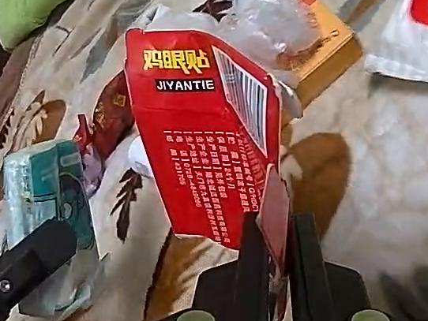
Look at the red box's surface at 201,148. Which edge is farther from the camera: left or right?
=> the left edge
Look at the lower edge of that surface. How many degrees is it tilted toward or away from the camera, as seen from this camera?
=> 16 degrees away from the camera
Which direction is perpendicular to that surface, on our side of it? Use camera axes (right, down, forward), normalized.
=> x=-0.30, y=0.28, z=-0.91
